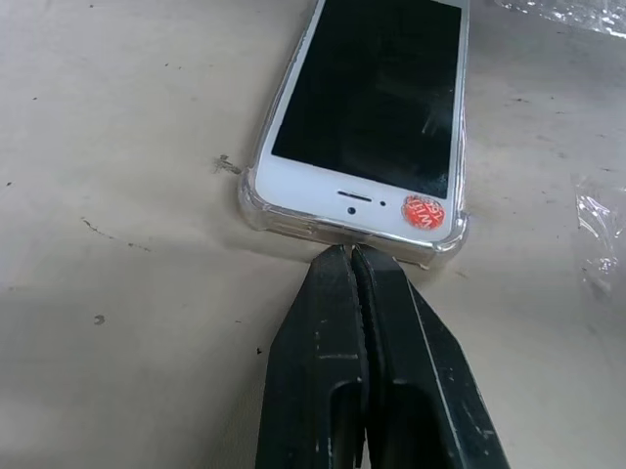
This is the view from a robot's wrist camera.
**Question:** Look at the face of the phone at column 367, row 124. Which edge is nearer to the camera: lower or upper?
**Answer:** lower

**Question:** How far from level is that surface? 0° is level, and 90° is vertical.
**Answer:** 2°

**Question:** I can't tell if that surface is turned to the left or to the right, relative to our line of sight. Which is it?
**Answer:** right

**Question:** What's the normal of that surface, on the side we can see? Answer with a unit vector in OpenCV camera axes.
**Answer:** x=0.11, y=-0.47, z=-0.88

